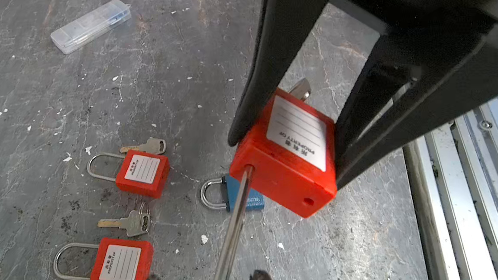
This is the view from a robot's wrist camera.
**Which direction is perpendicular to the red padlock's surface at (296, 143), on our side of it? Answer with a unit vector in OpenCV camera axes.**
[0.47, -0.61, -0.65]

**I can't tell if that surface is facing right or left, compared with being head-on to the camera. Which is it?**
Right

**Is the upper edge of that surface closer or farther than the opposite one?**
Farther

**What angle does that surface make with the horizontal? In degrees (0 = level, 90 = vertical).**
25 deg

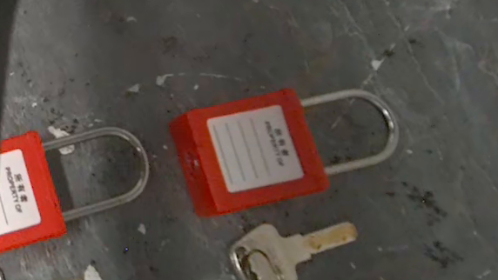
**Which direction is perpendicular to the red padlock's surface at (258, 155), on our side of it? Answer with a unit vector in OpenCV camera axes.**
[0.45, -0.19, -0.87]

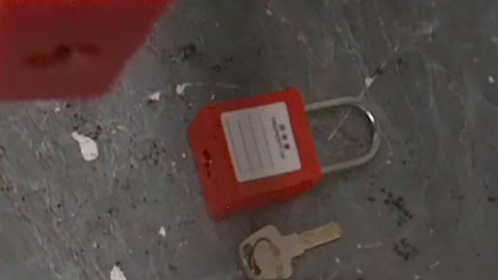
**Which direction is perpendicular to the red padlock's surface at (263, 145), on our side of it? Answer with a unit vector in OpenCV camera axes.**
[0.40, -0.41, -0.82]

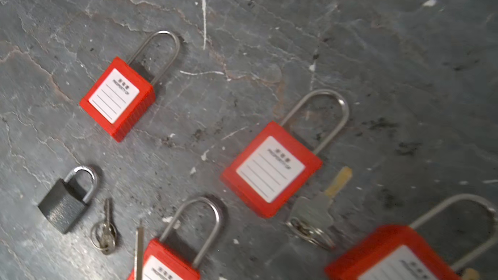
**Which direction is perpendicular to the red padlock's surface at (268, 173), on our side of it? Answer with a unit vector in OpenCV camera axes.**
[0.20, -0.25, -0.95]

